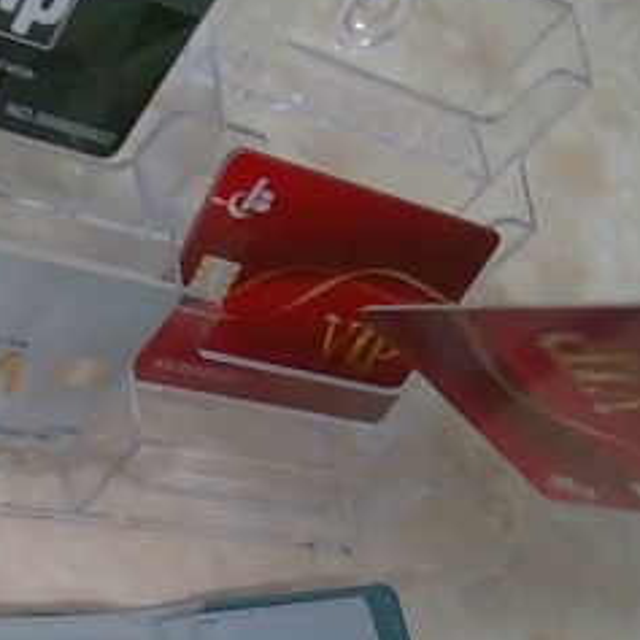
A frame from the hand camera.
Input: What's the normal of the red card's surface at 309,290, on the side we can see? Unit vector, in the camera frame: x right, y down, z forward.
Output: (0.54, 0.49, -0.68)
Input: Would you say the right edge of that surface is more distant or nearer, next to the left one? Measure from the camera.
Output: More distant.
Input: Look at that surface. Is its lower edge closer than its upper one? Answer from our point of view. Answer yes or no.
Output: No.
